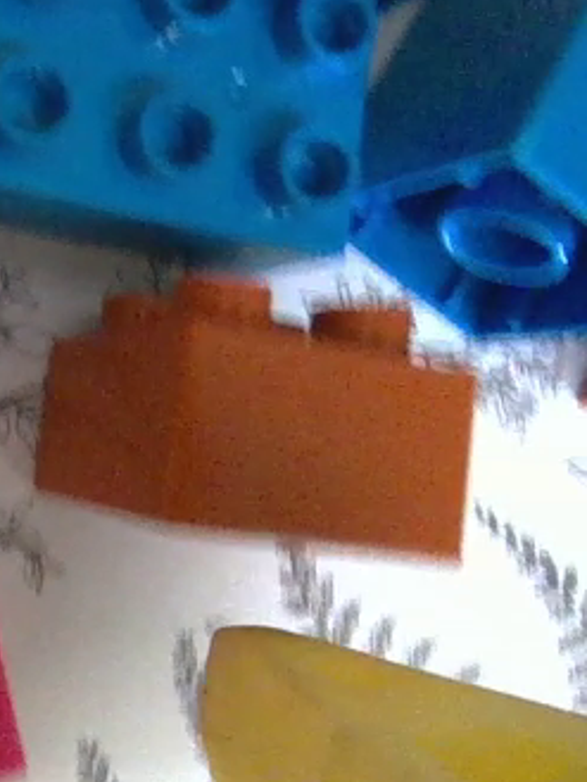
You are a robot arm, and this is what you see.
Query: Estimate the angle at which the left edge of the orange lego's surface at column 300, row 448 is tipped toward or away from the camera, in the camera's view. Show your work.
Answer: Normal (right, down, forward): (0.59, -0.03, -0.81)
Result: toward by 36 degrees
